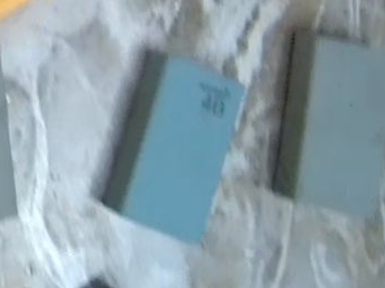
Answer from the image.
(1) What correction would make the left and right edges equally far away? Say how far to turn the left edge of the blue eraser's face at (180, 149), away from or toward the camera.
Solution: turn it 29 degrees away from the camera
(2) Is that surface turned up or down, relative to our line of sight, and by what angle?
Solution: 12 degrees down
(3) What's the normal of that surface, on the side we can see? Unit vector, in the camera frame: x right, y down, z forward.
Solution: [0.49, 0.17, -0.85]
